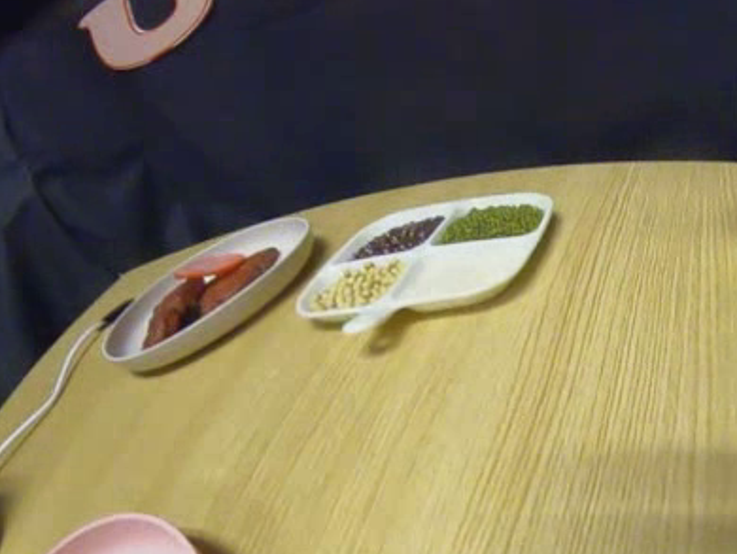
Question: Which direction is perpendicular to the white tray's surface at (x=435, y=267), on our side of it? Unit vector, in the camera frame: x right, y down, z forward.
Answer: [-0.39, -0.83, -0.40]

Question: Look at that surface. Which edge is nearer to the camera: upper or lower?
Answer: the lower edge

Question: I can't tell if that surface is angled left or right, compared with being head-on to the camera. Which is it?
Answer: left

